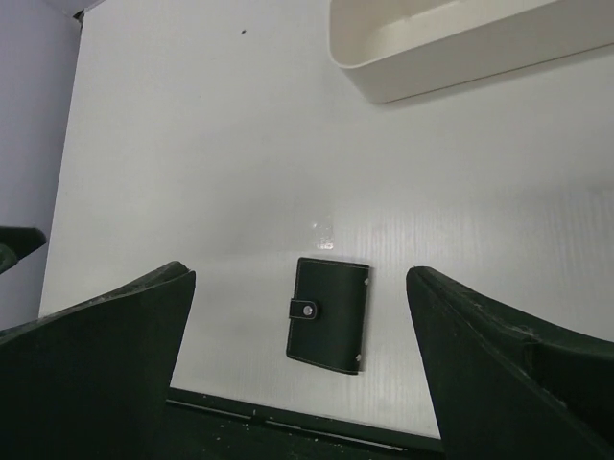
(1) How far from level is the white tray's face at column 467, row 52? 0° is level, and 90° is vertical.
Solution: 88°.
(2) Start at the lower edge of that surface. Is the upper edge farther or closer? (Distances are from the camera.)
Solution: Closer.
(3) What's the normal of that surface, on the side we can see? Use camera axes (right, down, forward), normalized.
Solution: x=-0.03, y=0.98, z=-0.22
